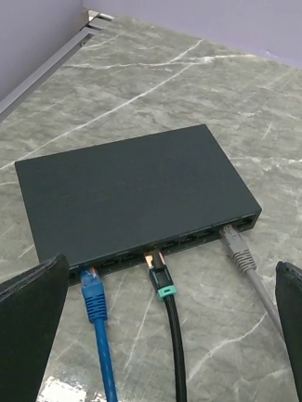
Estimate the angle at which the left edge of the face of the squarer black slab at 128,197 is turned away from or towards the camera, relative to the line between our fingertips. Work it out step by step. Normal (right, down, forward): x=0.05, y=-0.62, z=-0.78
Line between the fingertips: x=0.99, y=0.01, z=-0.10
Result: 7 degrees towards the camera.
